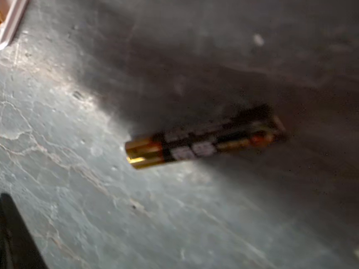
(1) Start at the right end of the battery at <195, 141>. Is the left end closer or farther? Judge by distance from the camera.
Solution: farther
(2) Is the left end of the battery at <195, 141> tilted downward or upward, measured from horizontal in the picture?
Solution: down
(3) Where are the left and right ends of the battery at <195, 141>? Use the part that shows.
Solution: <127, 156> and <281, 123>
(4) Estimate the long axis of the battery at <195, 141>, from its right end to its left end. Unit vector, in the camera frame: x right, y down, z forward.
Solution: x=-0.91, y=0.32, z=0.26
